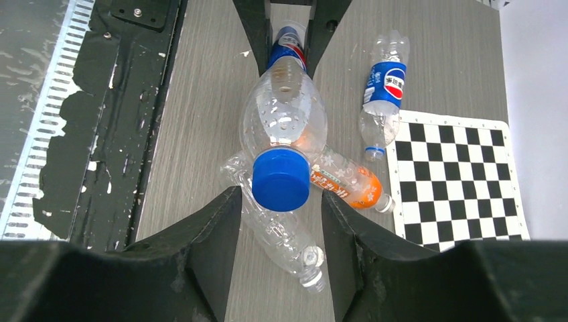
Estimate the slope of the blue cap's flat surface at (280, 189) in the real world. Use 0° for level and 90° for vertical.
54°
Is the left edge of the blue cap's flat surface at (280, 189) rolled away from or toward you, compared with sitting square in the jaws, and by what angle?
Toward by 1°
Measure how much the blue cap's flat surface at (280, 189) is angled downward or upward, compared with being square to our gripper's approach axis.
Up by 10°
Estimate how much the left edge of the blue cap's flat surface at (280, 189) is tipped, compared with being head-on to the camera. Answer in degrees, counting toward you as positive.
0
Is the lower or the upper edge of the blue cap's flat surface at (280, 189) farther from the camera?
Lower
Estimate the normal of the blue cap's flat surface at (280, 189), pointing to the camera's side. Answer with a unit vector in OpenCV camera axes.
[0.01, 0.65, -0.76]
